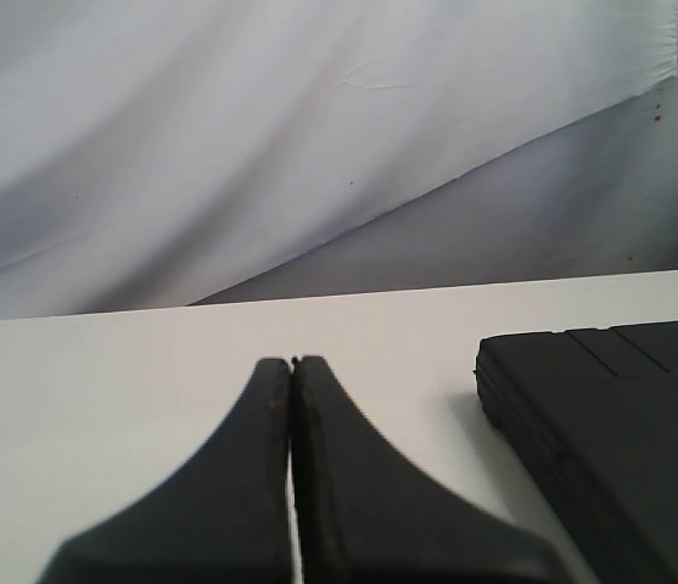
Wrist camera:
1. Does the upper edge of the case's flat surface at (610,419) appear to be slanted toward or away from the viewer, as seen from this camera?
away
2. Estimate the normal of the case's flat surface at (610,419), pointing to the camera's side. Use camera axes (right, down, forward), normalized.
[-0.04, -0.92, -0.40]
